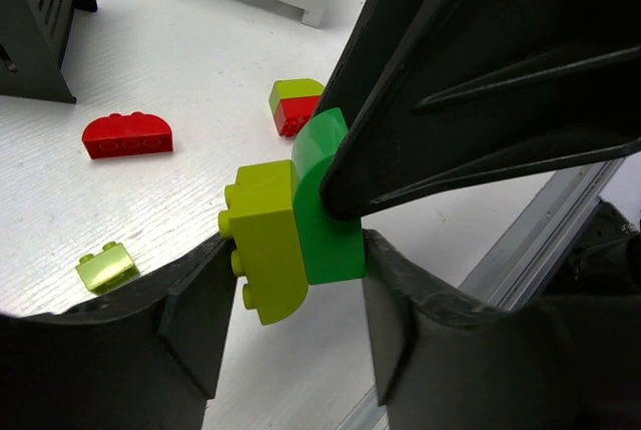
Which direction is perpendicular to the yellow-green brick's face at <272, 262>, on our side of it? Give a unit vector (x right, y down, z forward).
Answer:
[0.06, 0.61, -0.79]
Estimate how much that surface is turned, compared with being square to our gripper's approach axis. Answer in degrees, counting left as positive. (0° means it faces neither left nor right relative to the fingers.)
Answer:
-3
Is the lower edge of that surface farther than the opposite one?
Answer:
yes
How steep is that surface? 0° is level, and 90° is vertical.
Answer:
57 degrees
